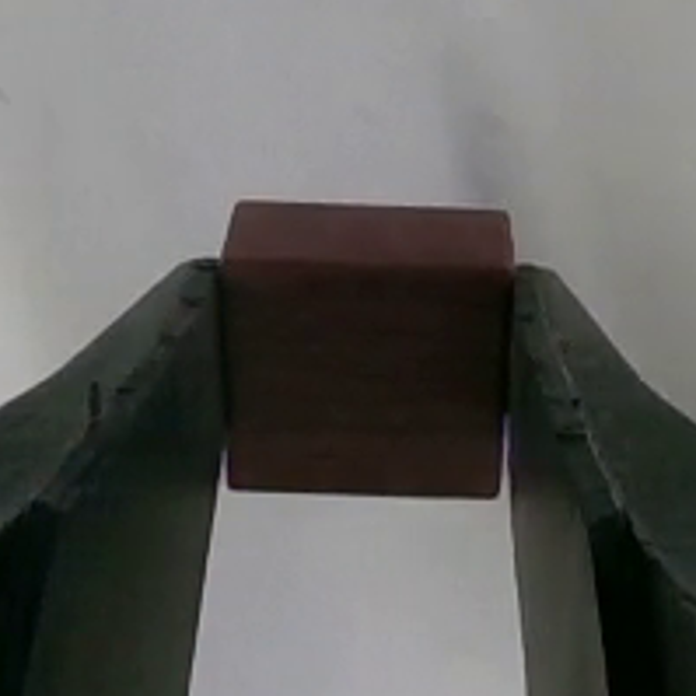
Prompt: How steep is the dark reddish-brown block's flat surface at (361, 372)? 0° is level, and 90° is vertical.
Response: 3 degrees

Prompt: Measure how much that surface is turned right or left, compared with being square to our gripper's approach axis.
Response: right by 4 degrees

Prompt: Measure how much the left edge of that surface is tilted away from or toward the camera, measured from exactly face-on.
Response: toward the camera by 1 degree

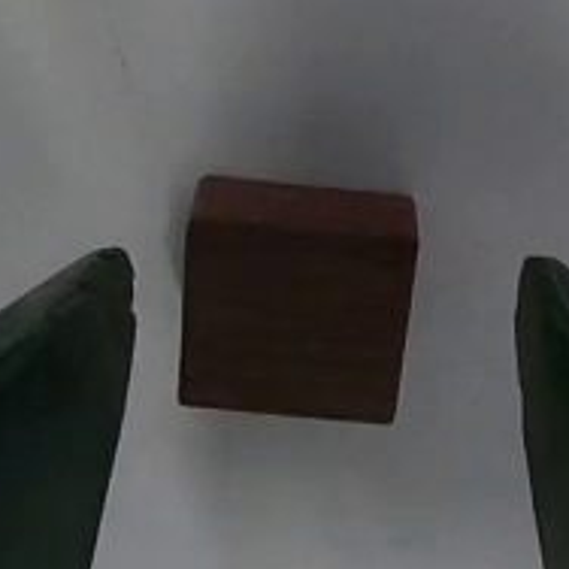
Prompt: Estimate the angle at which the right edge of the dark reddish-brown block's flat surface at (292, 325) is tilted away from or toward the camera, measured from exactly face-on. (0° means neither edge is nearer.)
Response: toward the camera by 3 degrees

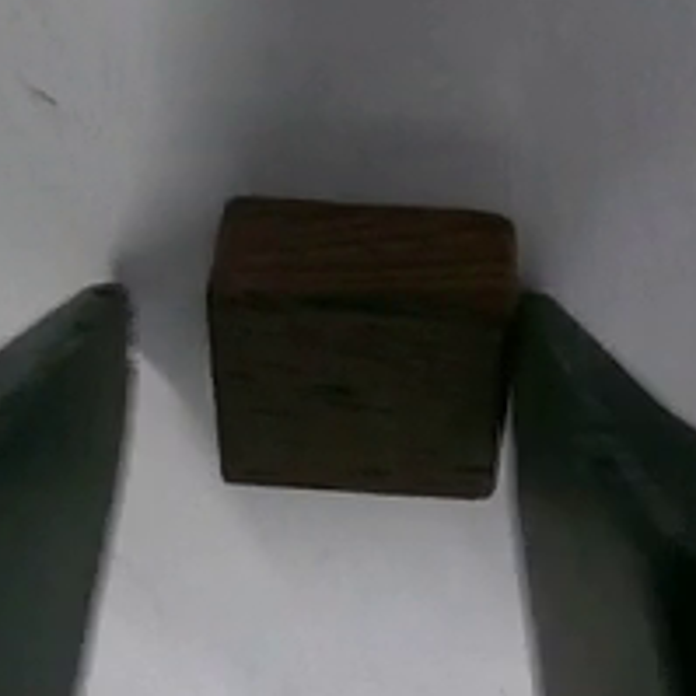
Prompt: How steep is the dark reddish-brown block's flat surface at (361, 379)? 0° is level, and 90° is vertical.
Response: 2 degrees

